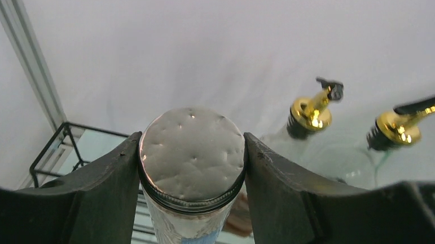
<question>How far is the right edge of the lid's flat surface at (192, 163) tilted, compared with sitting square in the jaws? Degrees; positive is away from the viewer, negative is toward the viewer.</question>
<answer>1</answer>
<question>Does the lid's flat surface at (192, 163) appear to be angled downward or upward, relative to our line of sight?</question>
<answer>Upward</answer>
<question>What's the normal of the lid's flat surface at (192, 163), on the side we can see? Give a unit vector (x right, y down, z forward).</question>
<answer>(0.07, -0.54, -0.84)</answer>
